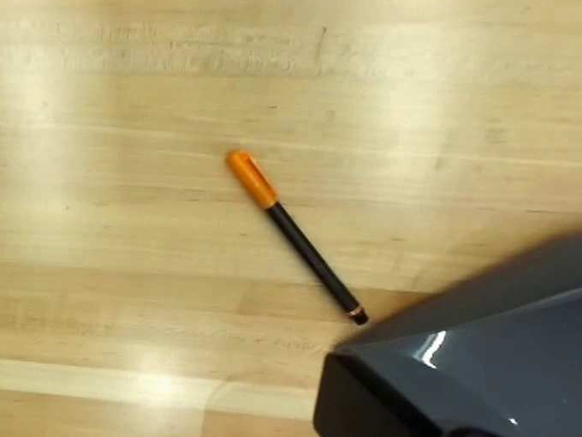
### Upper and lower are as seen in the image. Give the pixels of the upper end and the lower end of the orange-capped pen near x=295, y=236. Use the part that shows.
x=229, y=152 and x=363, y=324

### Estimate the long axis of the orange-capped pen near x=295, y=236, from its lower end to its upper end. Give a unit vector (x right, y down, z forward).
[-0.56, -0.76, -0.33]

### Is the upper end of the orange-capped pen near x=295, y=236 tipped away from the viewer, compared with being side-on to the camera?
No.

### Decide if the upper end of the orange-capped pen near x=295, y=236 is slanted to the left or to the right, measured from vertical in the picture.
Left.

